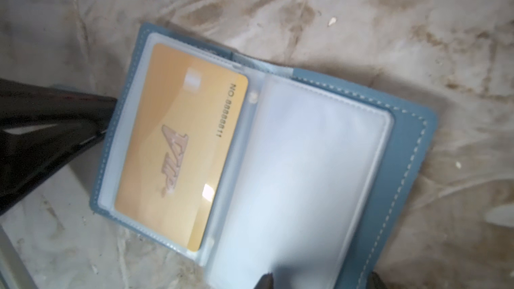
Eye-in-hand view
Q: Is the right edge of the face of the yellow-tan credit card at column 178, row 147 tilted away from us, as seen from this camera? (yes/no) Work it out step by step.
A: Normal (right, down, forward): x=-0.48, y=-0.02, z=-0.88
Result: No
